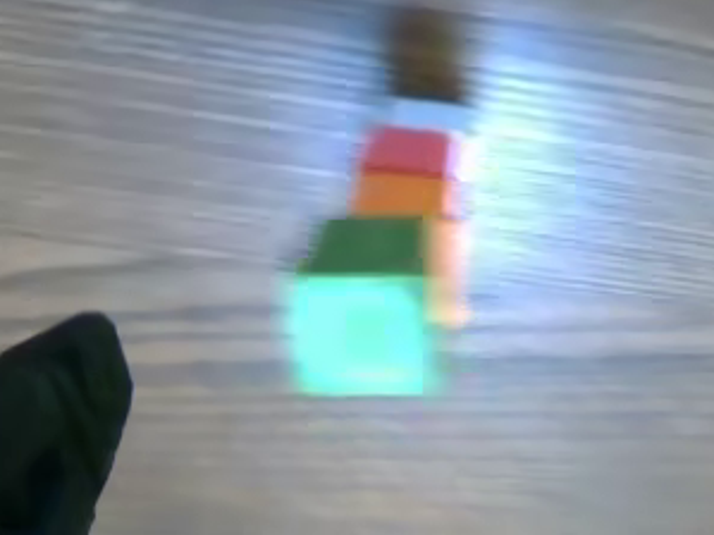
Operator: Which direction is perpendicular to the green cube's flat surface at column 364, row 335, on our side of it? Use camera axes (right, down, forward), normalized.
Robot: (-0.23, 0.38, -0.90)
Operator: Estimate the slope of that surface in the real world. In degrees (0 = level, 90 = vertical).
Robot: 7 degrees
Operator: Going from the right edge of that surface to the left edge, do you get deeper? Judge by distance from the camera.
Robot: yes
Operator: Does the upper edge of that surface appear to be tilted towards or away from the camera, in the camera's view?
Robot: towards the camera
